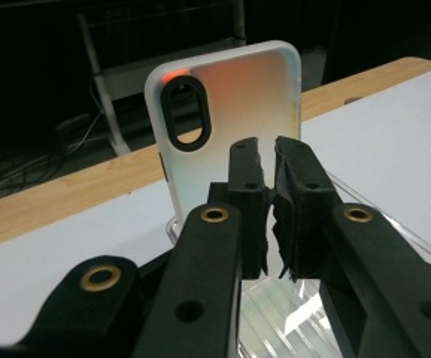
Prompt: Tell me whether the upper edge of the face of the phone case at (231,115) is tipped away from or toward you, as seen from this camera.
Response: Toward.

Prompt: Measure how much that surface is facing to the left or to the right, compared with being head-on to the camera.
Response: 30° right.

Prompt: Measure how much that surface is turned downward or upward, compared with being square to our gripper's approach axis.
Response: 13° down.

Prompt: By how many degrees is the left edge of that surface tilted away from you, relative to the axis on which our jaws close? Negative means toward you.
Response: -31

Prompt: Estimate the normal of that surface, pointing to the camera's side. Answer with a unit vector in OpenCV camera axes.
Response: [0.45, 0.43, -0.78]

